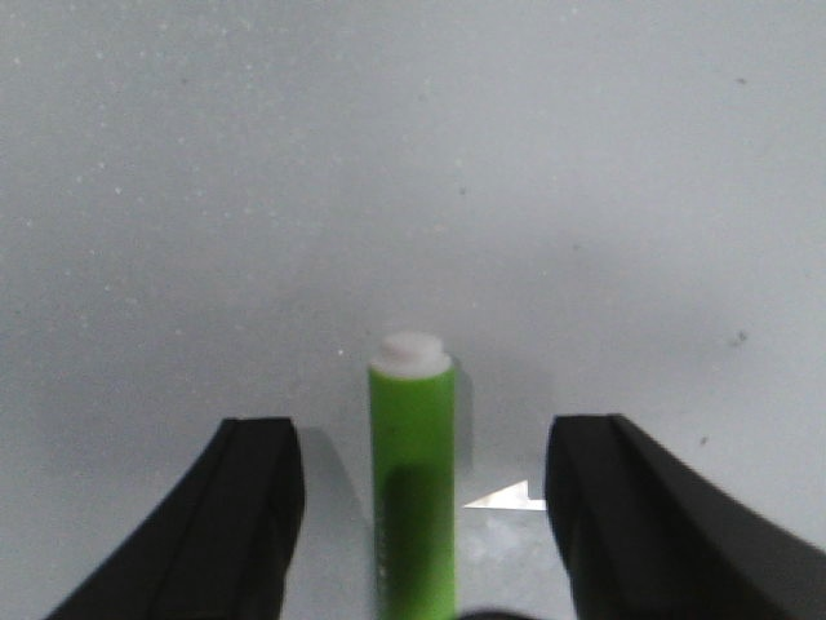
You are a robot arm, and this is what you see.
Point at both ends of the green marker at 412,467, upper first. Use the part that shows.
411,332 and 412,619
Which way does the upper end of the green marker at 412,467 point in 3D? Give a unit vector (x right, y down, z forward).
(0.00, -0.97, -0.25)
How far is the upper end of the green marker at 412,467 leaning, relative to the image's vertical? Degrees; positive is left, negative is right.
0
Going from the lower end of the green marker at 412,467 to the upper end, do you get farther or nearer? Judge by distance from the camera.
Nearer.
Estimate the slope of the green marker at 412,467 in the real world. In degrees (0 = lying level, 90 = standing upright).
4°.
